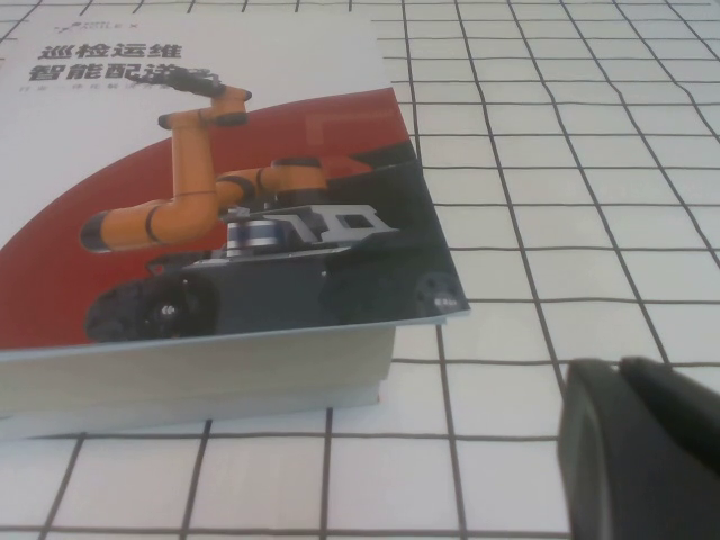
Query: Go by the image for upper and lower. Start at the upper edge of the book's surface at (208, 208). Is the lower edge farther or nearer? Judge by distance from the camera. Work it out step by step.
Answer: Normal (right, down, forward): (0.01, -0.76, -0.65)
Result: nearer
